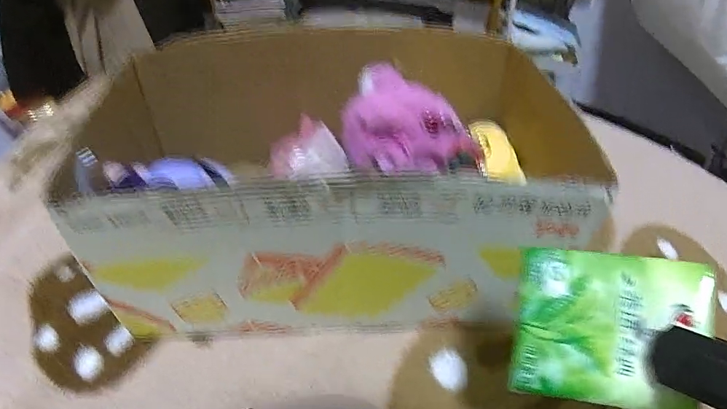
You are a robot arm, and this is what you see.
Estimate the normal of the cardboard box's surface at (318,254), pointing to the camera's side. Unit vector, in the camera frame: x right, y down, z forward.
x=0.11, y=0.71, z=-0.70
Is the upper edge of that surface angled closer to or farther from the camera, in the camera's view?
Closer to the camera.
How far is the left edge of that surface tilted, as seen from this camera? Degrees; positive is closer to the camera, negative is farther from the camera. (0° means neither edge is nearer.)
5
